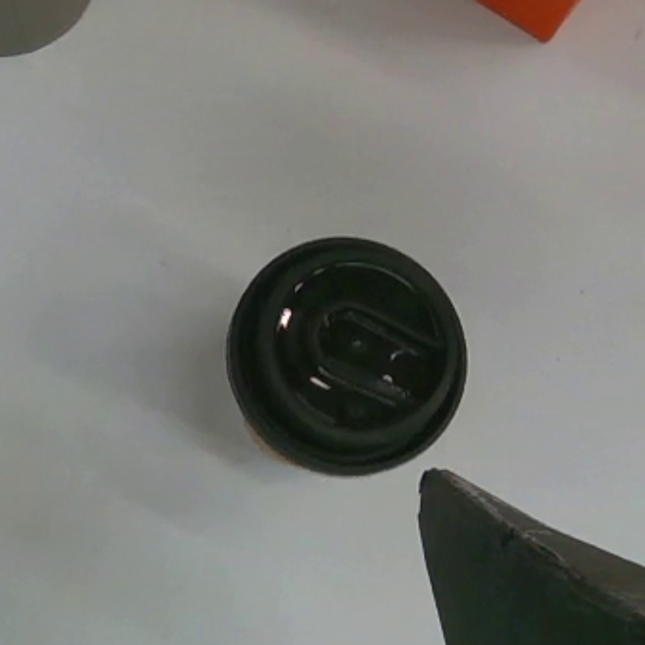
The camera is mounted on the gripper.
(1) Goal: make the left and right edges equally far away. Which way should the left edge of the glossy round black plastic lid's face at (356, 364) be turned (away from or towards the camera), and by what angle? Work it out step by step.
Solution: Normal (right, down, forward): [0.24, -0.29, -0.93]
Result: turn it 17 degrees away from the camera
